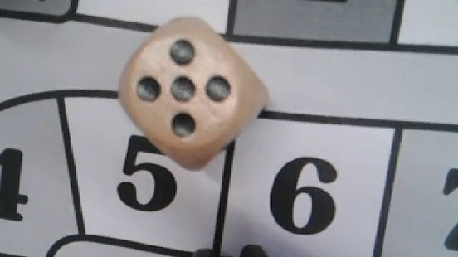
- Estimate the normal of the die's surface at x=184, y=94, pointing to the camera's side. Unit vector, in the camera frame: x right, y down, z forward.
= x=-0.07, y=-0.04, z=-1.00
